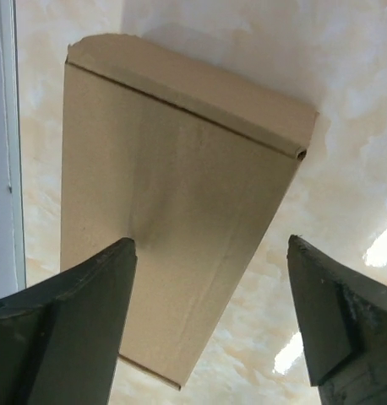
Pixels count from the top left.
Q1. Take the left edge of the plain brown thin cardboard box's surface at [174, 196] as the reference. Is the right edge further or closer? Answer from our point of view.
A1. Closer

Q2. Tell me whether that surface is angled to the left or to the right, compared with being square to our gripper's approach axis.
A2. Left

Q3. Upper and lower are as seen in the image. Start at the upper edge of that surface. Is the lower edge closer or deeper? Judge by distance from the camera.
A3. Deeper

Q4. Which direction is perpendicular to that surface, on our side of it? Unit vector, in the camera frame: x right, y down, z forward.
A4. x=-0.33, y=0.50, z=-0.80

